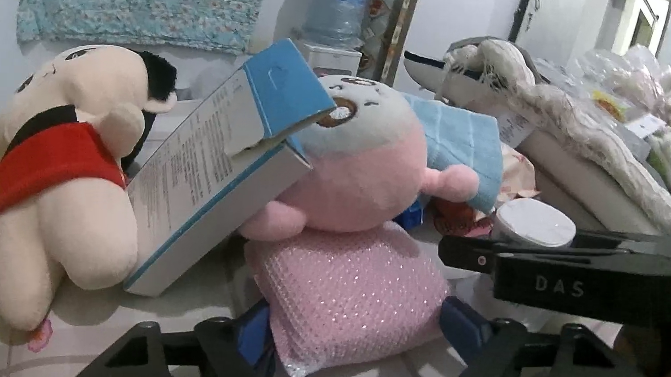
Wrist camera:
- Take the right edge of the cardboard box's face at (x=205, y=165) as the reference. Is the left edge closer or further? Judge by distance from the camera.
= Further.
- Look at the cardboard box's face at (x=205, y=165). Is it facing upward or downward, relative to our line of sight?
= Up.
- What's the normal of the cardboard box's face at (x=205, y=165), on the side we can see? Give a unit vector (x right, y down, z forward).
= [-0.41, -0.33, -0.85]
